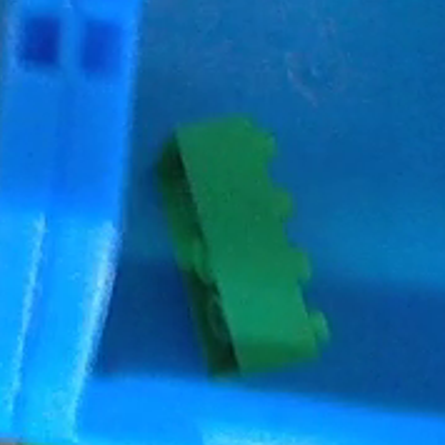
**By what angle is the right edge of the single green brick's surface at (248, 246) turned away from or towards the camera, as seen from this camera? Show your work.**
Normal (right, down, forward): x=0.25, y=-0.24, z=-0.94
Result: Away by 16 deg

